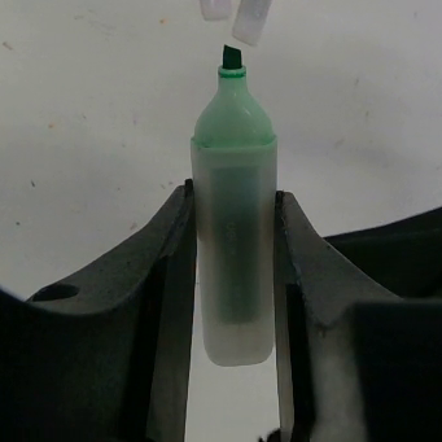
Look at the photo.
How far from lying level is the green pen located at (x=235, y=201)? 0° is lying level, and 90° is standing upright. 12 degrees
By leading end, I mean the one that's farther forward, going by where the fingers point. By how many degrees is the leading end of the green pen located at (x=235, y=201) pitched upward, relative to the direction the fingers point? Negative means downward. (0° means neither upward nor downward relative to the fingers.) 60
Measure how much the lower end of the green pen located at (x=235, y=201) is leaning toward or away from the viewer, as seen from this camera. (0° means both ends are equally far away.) 30 degrees away from the viewer
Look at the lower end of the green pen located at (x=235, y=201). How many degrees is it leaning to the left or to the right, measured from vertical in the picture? 1 degree to the right
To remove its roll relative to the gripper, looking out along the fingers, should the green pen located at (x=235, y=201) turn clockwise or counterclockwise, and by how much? 0 degrees
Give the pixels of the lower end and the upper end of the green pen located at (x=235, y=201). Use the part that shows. (x=238, y=365) and (x=233, y=47)
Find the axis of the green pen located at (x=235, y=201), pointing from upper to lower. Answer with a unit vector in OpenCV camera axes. [0.03, 0.87, 0.49]
